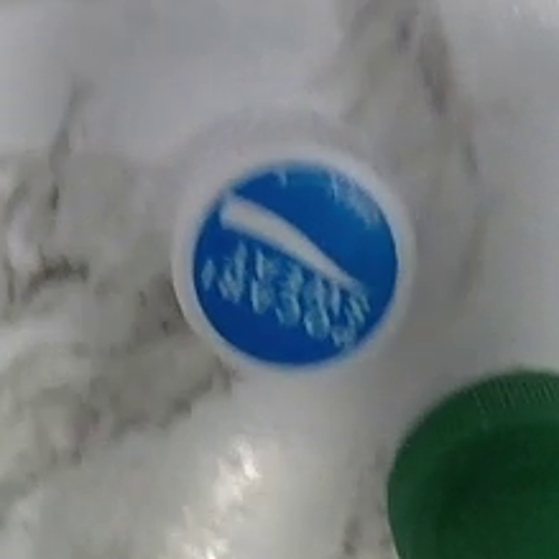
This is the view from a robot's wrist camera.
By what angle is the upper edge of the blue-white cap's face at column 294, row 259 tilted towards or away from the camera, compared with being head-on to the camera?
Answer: 17 degrees towards the camera
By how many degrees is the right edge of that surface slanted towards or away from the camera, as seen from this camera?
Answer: 1 degree away from the camera
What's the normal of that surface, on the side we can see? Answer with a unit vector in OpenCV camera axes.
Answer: x=0.00, y=0.30, z=-0.95
